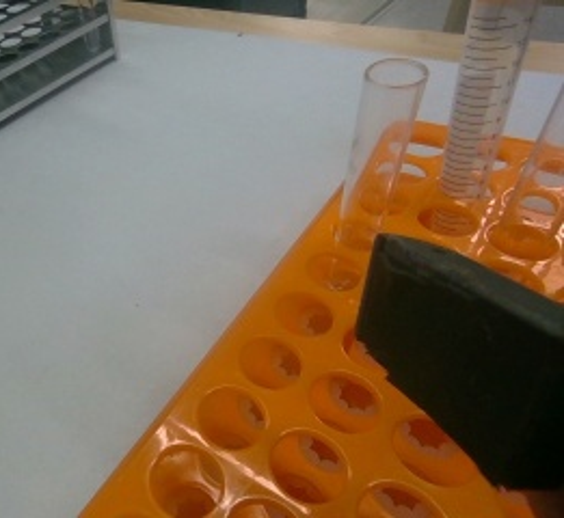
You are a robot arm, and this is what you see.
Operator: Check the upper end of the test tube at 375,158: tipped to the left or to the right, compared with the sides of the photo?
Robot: to the right
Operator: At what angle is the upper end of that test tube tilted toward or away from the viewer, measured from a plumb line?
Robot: 7 degrees toward the viewer
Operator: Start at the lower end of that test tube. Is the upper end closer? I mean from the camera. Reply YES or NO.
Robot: YES
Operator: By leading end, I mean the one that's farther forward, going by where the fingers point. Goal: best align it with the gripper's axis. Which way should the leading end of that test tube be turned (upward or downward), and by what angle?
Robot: turn it 56 degrees upward
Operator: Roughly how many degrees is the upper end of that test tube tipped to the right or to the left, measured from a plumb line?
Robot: 0 degrees
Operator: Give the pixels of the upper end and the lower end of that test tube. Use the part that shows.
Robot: 402,59 and 351,247
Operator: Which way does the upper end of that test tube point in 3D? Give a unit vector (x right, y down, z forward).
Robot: (0.05, -0.61, -0.79)
